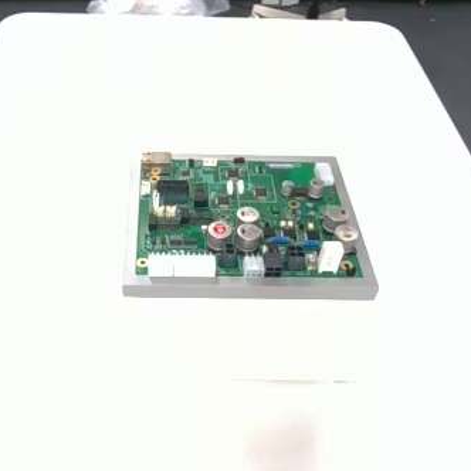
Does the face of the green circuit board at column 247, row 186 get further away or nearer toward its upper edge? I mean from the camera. Further away
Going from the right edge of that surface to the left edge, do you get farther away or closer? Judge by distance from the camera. Closer
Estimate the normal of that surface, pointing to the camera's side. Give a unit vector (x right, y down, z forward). x=0.10, y=-0.74, z=-0.66
